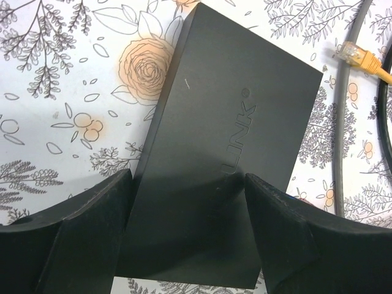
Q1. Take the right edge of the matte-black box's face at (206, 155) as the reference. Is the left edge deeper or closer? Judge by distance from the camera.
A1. closer

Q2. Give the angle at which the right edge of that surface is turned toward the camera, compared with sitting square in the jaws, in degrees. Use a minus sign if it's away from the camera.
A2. -20

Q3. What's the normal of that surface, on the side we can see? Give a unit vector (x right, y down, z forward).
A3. [0.36, 0.11, -0.93]

